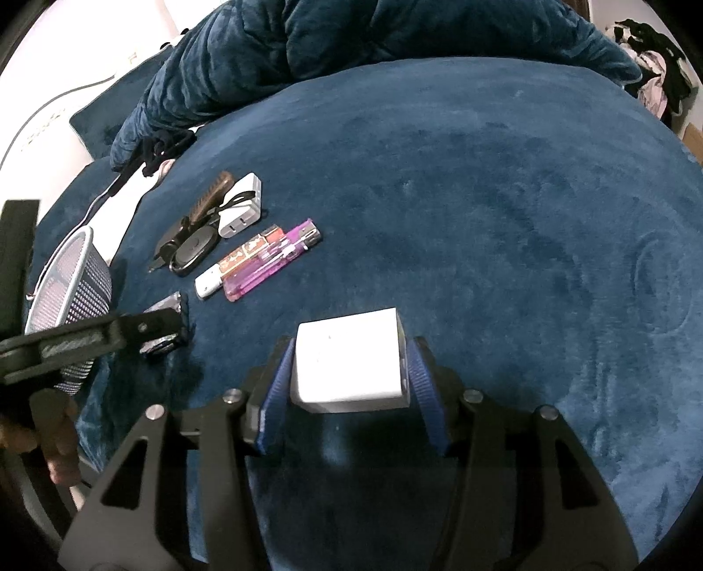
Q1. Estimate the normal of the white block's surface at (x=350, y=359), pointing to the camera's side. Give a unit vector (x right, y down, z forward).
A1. x=-0.28, y=-0.53, z=-0.80

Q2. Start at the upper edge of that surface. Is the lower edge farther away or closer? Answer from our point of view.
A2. closer

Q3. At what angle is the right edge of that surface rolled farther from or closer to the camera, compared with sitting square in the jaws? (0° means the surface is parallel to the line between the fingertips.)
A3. 18 degrees closer

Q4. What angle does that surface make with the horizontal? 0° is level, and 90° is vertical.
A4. 1 degree

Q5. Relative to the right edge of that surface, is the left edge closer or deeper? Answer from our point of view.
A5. deeper

